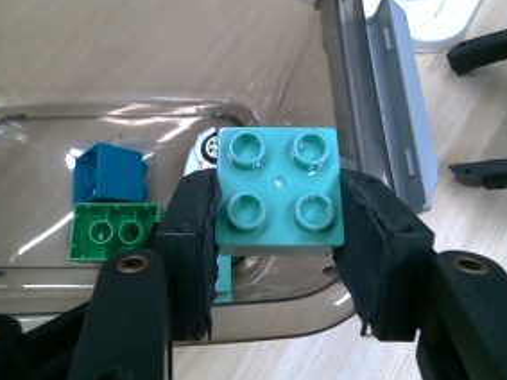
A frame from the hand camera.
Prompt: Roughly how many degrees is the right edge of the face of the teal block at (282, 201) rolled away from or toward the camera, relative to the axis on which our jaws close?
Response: 0°

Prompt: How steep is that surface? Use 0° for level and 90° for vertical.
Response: 4°

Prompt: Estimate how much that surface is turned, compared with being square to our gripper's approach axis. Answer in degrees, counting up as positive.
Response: 36

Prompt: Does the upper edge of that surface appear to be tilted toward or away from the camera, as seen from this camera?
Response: away

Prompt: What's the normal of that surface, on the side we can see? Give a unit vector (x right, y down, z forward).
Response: (0.02, -0.29, -0.96)

